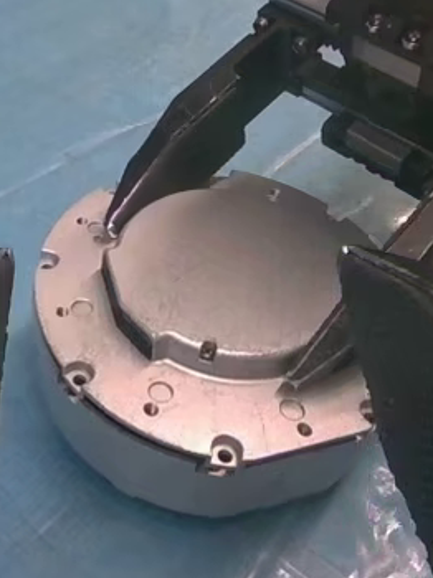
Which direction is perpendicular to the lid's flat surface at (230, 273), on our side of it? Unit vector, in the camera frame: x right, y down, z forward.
(0.09, -0.63, -0.77)
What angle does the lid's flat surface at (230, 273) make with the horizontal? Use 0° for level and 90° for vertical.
4°.
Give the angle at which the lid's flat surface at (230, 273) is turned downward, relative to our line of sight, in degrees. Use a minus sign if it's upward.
-41
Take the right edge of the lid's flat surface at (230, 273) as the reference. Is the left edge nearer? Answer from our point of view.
Yes.
